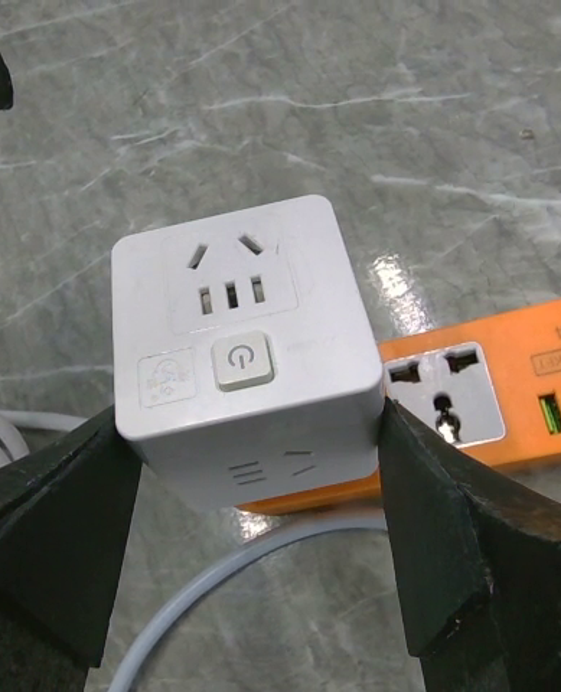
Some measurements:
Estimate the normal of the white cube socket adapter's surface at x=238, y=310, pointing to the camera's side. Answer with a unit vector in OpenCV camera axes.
x=-0.12, y=-0.49, z=-0.87
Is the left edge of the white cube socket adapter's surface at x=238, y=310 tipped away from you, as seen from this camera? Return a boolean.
True
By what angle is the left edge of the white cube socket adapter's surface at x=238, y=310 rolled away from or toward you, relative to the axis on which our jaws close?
Away by 7 degrees
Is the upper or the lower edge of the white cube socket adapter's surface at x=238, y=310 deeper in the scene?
Upper
